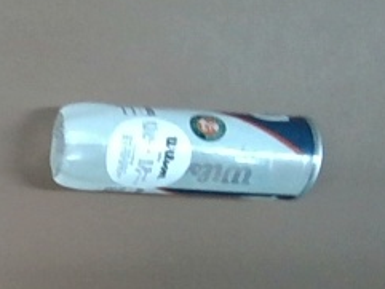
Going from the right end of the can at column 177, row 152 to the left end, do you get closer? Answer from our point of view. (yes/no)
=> yes
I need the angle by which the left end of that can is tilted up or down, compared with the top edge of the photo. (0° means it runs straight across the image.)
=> up by 4°
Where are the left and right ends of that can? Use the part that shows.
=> column 51, row 143 and column 321, row 163
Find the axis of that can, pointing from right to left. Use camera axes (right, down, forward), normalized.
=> (-0.93, -0.10, -0.36)
